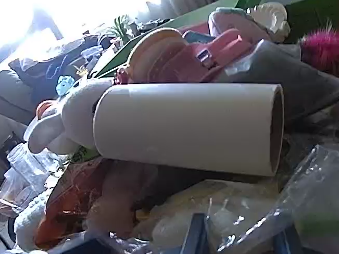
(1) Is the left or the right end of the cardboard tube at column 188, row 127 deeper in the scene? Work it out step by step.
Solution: Ends: right column 282, row 133; left column 93, row 122
Axis, left to right (right, down, forward): x=0.88, y=0.05, z=-0.47
Result: The left end
